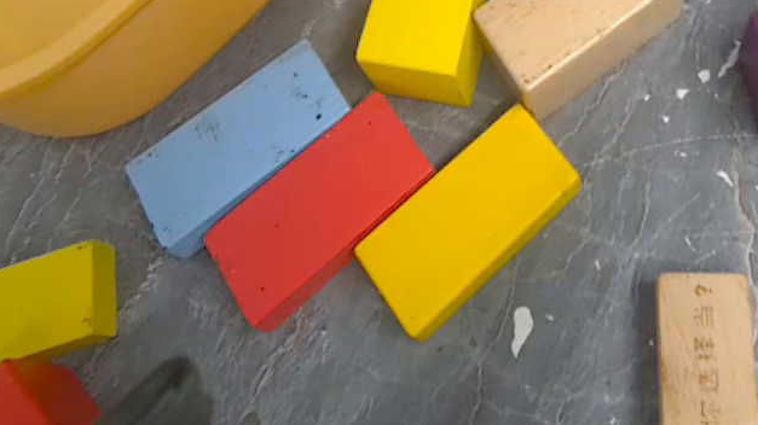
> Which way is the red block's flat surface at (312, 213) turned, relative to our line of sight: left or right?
Left.
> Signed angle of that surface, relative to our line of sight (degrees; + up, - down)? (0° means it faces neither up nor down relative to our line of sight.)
12
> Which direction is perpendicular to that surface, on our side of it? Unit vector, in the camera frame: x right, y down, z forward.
[-0.25, -0.19, -0.95]
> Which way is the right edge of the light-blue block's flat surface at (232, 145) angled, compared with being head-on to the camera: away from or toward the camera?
Toward the camera.
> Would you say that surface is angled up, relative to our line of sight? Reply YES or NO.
YES
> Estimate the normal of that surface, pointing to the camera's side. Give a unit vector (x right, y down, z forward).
[-0.24, -0.19, -0.95]
